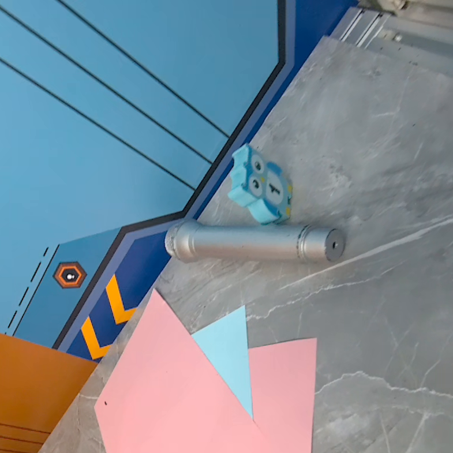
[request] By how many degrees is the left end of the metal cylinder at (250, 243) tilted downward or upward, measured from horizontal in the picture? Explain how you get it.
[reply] Ends: left (164, 240); right (344, 246)
Result: 2° up
